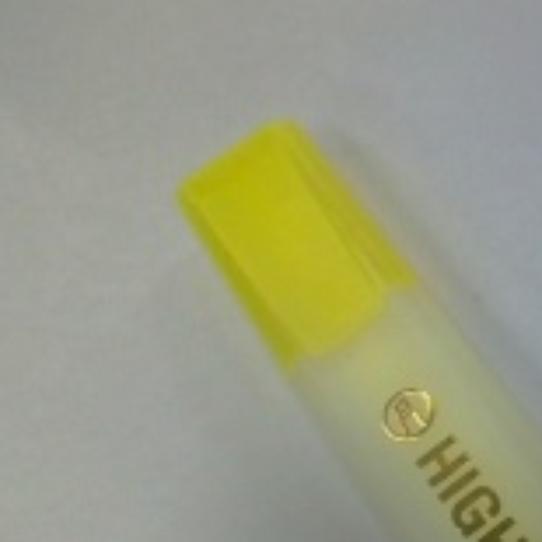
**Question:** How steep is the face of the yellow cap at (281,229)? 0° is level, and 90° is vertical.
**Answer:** 3 deg

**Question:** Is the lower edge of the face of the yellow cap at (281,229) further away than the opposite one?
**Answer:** No

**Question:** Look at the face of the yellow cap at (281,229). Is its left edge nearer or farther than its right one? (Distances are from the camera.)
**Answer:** Farther

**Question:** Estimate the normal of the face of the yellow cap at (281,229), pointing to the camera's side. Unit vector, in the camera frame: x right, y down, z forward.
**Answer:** x=-0.51, y=-0.36, z=-0.78

